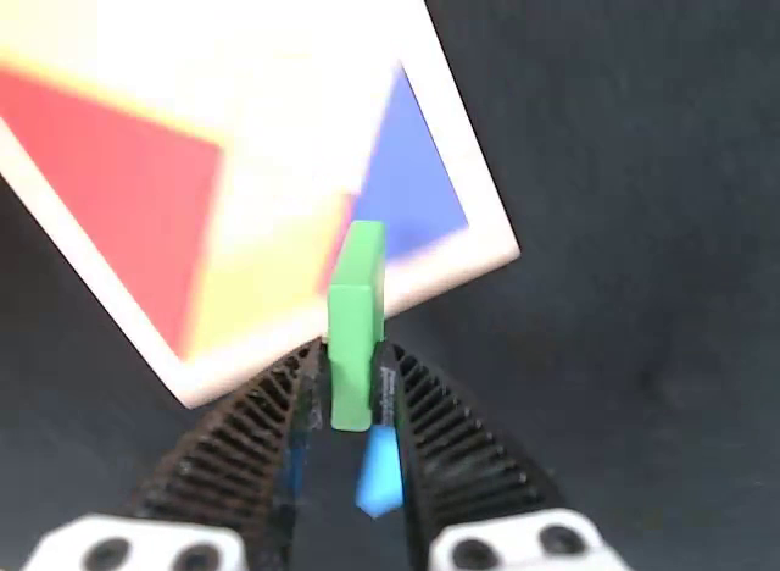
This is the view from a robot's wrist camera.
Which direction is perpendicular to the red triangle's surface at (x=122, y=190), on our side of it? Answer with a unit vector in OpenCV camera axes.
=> x=0.07, y=0.41, z=-0.91
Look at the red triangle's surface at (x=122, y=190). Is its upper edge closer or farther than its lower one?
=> Closer
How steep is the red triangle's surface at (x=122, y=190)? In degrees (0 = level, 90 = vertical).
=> 1 degree
